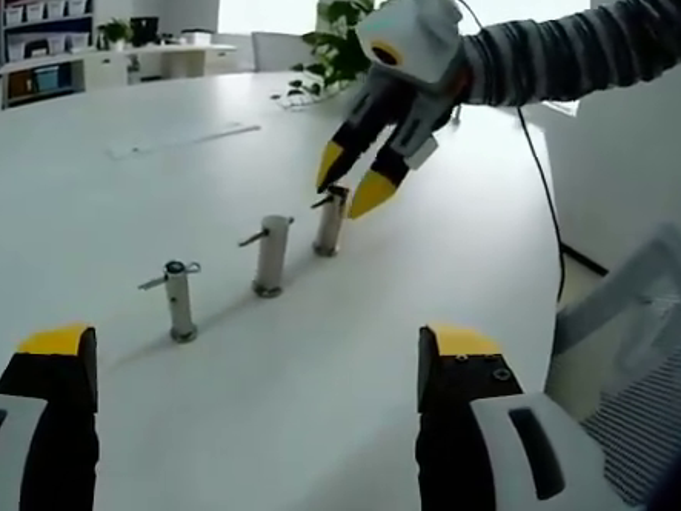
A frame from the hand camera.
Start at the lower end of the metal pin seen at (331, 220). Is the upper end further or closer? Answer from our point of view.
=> Closer.
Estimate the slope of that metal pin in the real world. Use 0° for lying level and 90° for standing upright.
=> 84°.
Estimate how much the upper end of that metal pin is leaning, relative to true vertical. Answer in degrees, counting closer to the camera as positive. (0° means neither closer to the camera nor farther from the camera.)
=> -6
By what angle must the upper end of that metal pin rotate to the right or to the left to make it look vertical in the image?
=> Turn it 12° to the left.
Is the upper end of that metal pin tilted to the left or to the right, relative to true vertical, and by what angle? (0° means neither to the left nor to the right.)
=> 0°.
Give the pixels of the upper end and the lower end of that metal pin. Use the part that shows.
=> (338, 185) and (323, 256)
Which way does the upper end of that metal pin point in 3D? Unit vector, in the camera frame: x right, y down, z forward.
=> x=0.22, y=-0.84, z=-0.51
